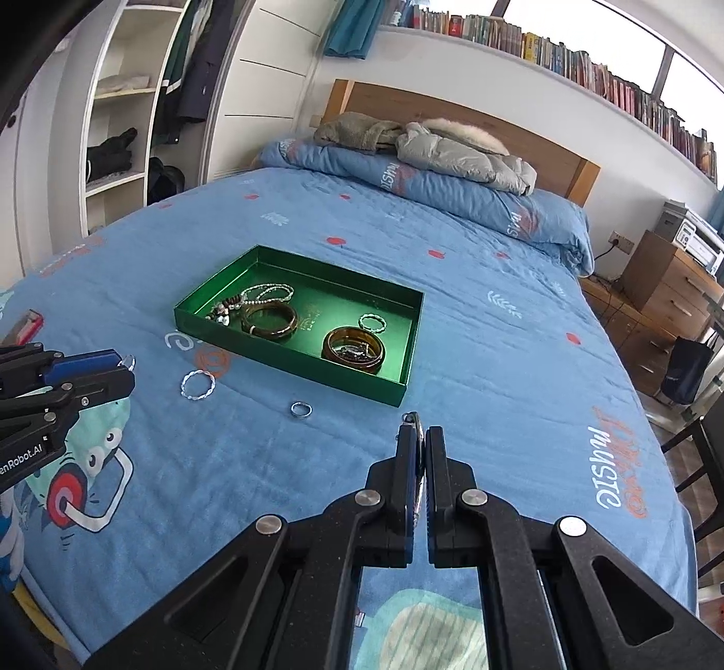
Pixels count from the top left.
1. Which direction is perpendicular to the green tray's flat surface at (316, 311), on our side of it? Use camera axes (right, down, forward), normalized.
(0.20, -0.77, -0.60)
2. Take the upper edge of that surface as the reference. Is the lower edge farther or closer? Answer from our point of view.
closer
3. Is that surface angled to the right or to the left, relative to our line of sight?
to the right
